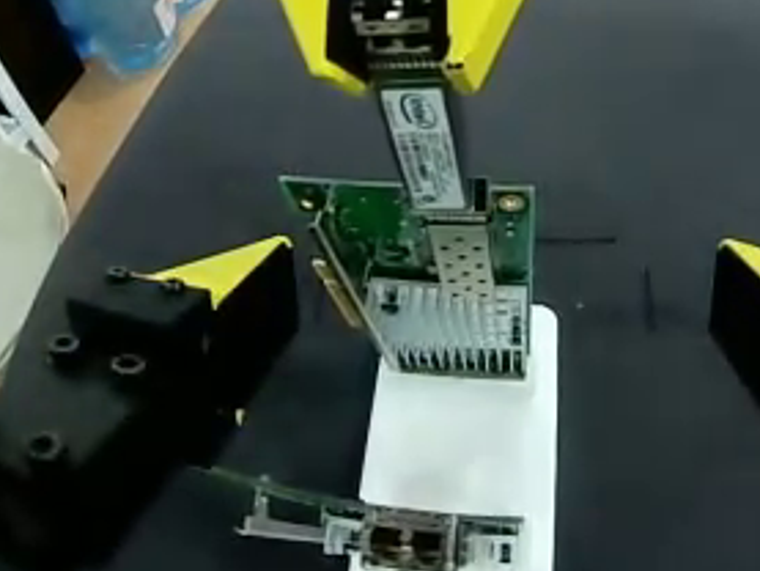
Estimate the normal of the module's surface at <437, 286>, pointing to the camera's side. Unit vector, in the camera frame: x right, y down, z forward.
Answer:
[-0.17, 0.88, -0.45]
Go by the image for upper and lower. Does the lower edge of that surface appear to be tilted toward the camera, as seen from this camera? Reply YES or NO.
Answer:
NO
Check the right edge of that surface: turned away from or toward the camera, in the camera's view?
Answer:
toward
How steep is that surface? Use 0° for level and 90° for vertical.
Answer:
89 degrees
